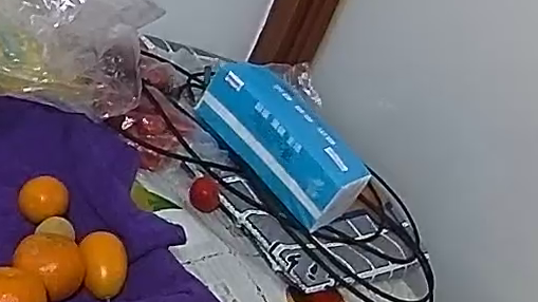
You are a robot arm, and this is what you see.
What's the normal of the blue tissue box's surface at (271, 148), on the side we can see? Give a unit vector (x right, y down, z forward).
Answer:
(-0.47, 0.10, -0.88)
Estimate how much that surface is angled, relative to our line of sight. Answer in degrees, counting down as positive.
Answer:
6
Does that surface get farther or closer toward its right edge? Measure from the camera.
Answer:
closer
